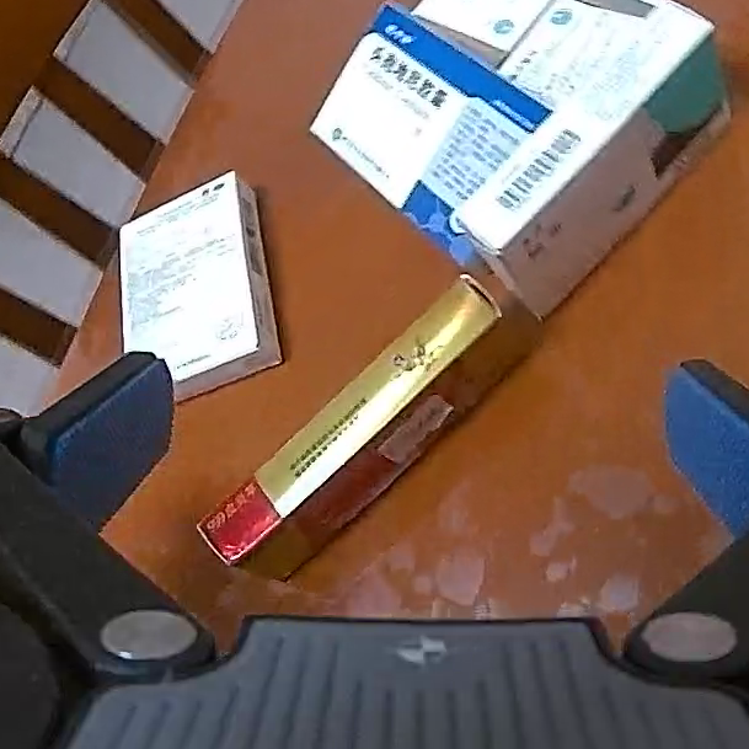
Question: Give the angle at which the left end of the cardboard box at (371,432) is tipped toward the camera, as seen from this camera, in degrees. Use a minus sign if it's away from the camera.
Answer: -7

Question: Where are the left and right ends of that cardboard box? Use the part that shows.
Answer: (224,563) and (515,298)

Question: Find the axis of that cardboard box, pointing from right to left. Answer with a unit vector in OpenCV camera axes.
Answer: [-0.73, 0.68, 0.06]

